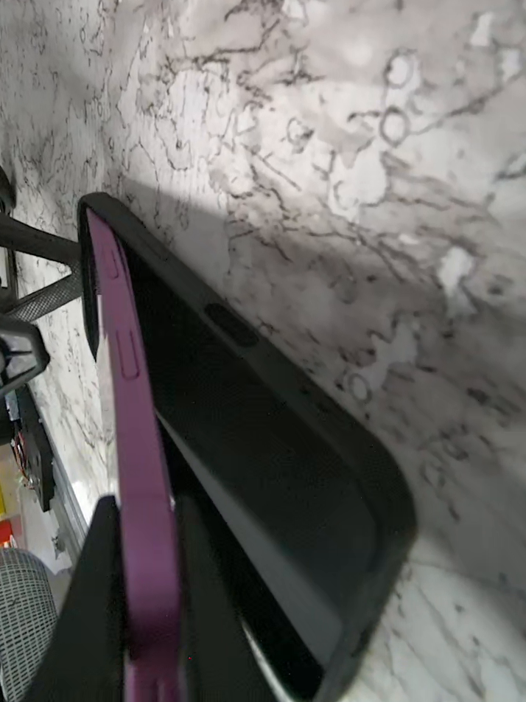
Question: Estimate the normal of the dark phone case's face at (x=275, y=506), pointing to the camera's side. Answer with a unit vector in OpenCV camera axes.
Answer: x=-0.75, y=0.30, z=-0.59

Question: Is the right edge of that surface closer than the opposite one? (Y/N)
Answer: Y

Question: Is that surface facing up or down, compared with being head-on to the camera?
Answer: Down.

